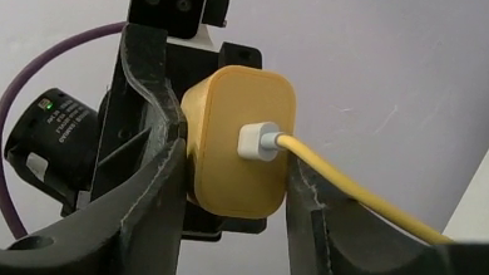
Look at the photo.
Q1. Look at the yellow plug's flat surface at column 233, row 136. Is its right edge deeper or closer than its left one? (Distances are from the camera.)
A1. deeper

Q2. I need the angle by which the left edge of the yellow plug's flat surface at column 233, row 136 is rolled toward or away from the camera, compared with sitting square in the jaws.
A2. toward by 16°

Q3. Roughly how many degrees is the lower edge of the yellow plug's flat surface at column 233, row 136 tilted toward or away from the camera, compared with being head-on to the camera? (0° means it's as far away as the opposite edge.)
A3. toward by 8°

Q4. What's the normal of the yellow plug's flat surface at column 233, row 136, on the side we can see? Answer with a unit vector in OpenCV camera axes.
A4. x=0.26, y=-0.13, z=-0.96

